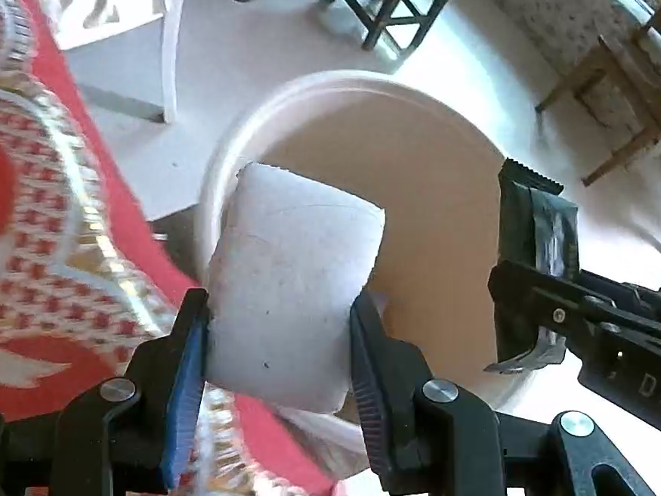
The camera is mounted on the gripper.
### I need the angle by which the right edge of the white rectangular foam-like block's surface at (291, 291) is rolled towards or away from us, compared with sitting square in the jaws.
5 deg away

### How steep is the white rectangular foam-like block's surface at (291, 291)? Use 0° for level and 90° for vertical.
19 deg

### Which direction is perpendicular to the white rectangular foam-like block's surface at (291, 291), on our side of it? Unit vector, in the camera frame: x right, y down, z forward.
(0.21, -0.09, -0.97)

